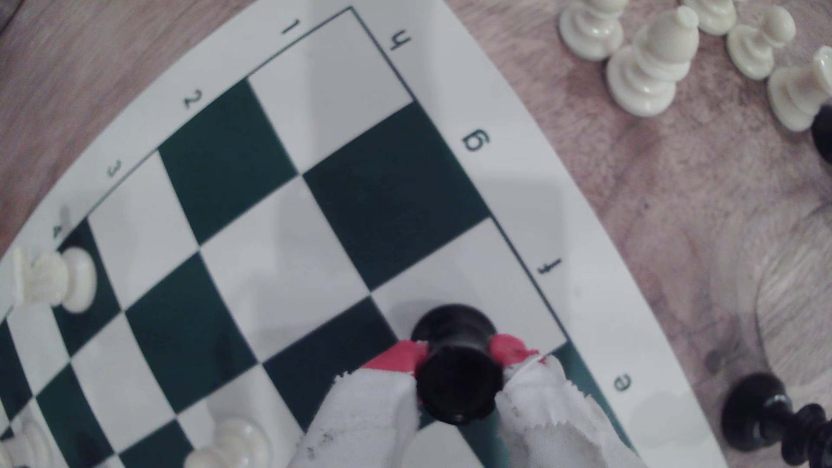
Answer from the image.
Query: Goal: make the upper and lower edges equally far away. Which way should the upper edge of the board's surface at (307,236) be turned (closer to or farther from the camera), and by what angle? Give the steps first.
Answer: Normal (right, down, forward): (-0.10, -0.10, -0.99)
Result: turn it closer to the camera by 6°
